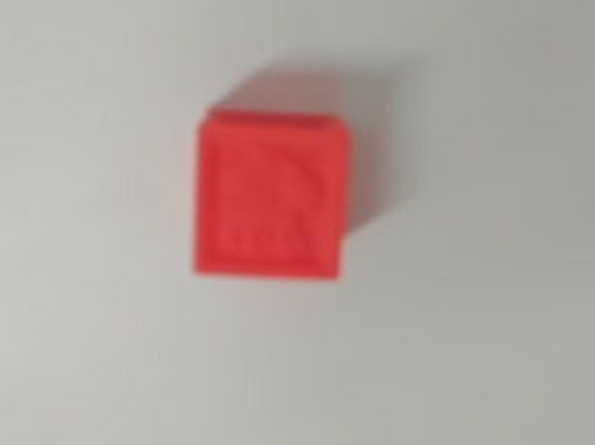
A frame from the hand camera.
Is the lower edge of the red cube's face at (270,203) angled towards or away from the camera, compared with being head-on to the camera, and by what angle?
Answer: away by 7°
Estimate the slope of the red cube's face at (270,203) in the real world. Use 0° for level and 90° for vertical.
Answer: 3°
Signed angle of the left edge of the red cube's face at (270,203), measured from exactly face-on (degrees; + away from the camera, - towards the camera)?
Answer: -1
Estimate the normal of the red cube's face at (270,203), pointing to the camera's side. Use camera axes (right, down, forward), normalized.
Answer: [0.05, 0.14, -0.99]
